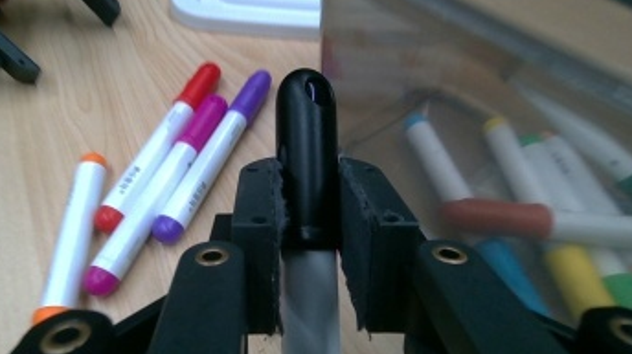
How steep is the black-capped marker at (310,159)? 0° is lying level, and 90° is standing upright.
24°

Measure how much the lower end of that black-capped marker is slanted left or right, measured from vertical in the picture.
right by 3°

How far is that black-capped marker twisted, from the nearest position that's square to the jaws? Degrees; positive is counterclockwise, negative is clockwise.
3

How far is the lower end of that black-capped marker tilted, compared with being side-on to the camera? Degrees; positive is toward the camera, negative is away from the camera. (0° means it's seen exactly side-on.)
17

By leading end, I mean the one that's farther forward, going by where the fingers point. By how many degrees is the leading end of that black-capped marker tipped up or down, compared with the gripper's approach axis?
up by 57°

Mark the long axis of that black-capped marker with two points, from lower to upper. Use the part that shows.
(315,249) and (304,68)

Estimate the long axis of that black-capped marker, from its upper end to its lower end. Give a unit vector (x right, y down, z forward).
(0.06, 0.97, -0.23)

